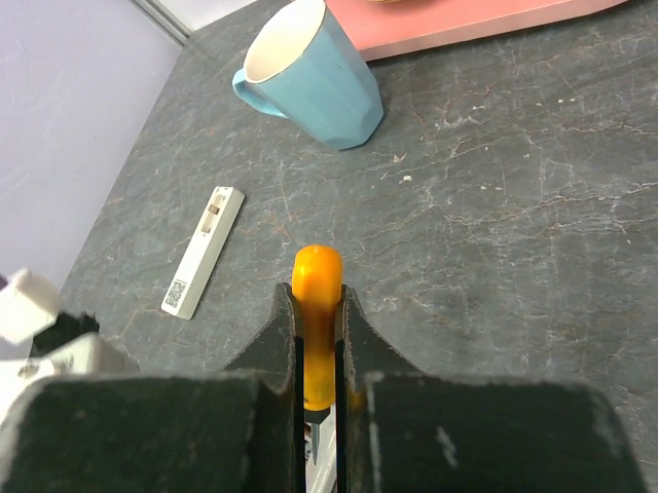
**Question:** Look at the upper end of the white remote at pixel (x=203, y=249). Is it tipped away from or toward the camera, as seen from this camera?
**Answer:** away from the camera

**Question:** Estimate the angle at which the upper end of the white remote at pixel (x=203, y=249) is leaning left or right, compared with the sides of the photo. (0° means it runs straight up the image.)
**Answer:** right by 23 deg

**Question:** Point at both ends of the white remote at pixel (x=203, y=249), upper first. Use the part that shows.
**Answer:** (x=230, y=186) and (x=175, y=315)

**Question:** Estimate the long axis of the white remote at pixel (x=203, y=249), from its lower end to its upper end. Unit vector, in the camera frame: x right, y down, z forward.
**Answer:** (0.30, -0.91, 0.28)

